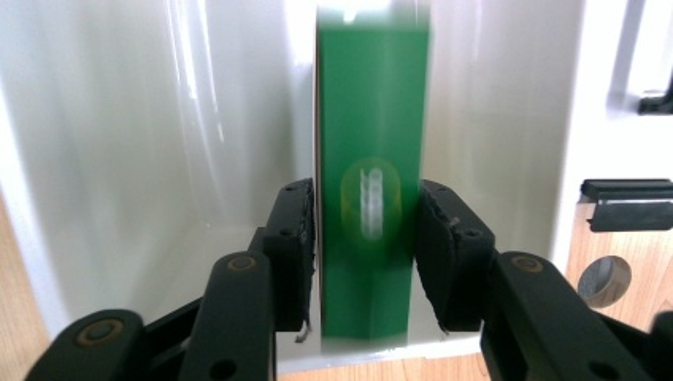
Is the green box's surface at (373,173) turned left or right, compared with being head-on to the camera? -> right
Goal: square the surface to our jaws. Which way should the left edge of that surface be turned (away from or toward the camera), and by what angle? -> turn it 7° away from the camera
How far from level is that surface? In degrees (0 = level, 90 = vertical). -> 1°
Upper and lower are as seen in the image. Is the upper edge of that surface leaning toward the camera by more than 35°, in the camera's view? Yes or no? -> no
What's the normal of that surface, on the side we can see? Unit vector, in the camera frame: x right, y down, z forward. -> x=0.12, y=0.29, z=-0.95
